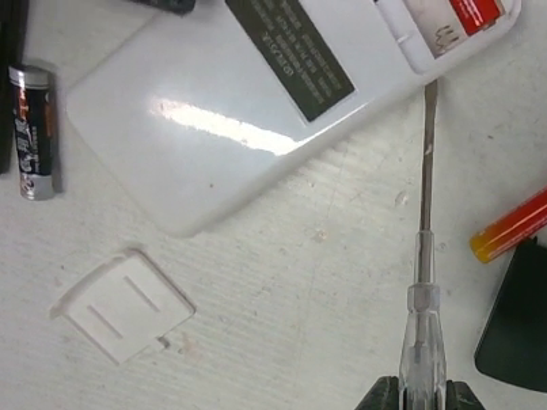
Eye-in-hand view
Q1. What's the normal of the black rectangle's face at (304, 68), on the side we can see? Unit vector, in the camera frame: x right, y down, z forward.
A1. x=-0.37, y=0.30, z=-0.88

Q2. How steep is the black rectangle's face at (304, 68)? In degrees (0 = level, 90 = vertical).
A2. 3 deg

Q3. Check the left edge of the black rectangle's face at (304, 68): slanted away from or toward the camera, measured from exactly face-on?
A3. away from the camera

